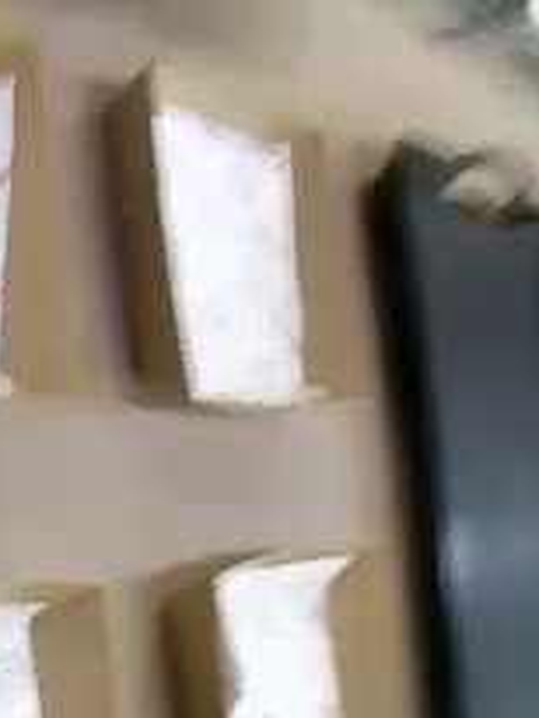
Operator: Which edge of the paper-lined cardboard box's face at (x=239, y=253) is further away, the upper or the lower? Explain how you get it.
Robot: Normal (right, down, forward): x=0.84, y=-0.18, z=-0.51
Result: Upper.
